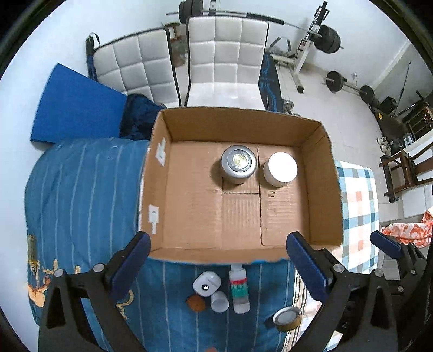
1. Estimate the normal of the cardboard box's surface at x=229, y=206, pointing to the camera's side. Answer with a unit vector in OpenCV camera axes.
(0.05, -0.30, -0.95)
